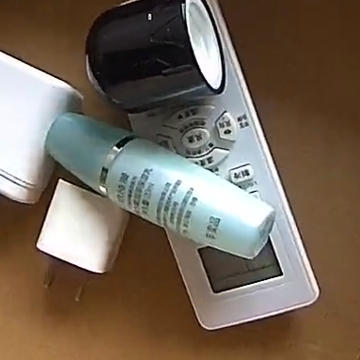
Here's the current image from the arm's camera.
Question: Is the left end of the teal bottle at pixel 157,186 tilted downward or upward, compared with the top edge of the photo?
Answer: upward

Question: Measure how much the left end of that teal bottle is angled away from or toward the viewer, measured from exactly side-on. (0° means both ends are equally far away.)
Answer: away from the viewer by 24°

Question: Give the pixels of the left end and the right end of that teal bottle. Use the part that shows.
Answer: 50,126 and 268,240

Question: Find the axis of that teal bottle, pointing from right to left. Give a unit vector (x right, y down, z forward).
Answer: x=-0.83, y=-0.42, z=0.36

